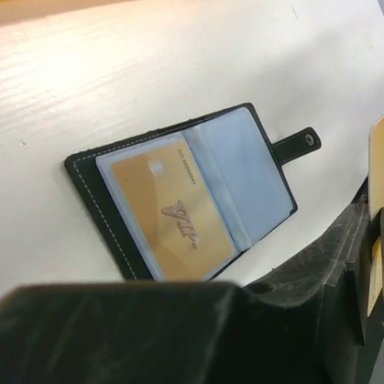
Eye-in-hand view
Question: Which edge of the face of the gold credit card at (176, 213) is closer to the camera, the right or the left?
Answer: The left edge

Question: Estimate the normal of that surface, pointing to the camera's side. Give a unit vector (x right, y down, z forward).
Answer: (0.63, -0.20, -0.76)

